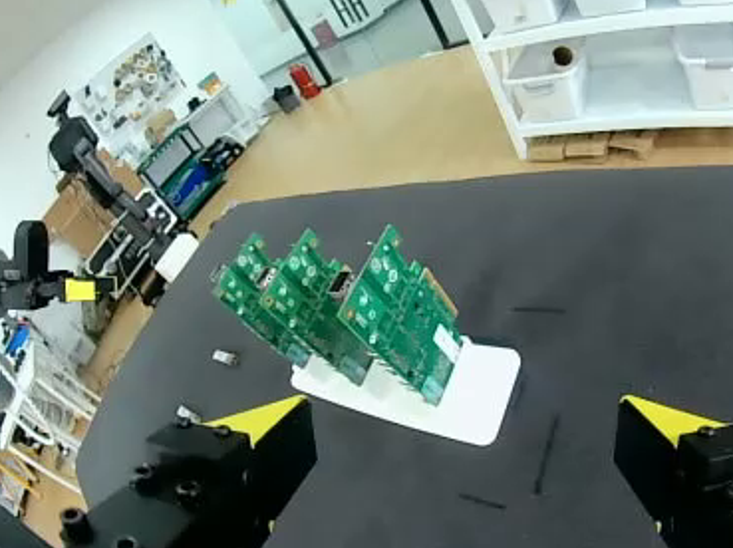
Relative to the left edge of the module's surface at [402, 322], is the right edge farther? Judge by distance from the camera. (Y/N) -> Y
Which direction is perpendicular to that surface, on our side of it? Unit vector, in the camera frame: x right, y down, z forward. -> [0.73, 0.04, -0.69]
